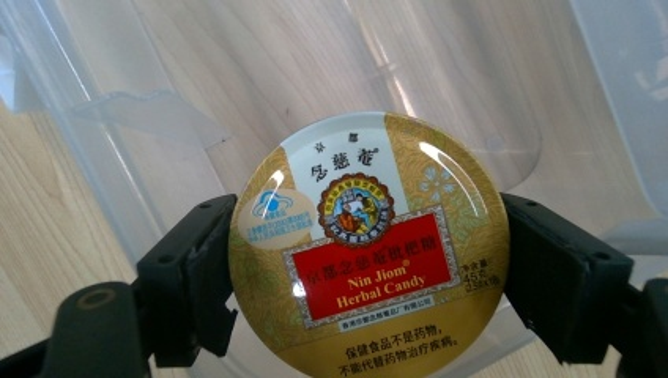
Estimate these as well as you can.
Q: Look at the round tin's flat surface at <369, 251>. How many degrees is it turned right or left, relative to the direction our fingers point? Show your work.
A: Normal (right, down, forward): [0.02, 0.05, -1.00]
Fingers: [-0.01, -0.29, 0.96]
Result: right by 1 degree
